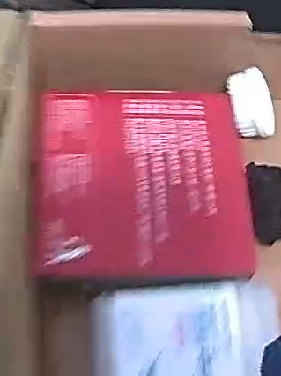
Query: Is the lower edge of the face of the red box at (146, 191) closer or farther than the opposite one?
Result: closer
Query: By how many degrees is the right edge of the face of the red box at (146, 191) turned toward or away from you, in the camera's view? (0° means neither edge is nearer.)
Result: away by 8°
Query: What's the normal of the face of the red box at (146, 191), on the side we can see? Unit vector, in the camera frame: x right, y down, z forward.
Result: [0.11, -0.46, -0.88]
